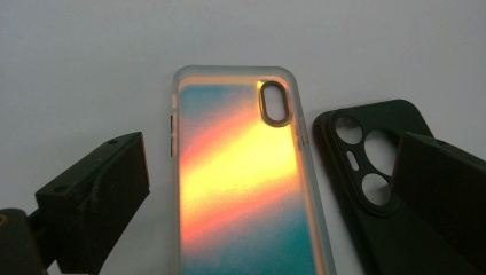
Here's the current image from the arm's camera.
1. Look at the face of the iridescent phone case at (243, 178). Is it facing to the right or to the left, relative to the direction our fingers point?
To the right
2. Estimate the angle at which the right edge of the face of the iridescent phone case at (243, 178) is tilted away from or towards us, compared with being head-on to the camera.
9 deg away from us
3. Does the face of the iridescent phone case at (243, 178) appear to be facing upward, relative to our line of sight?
Yep
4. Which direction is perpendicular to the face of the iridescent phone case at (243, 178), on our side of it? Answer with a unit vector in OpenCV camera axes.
x=0.15, y=-0.39, z=-0.91
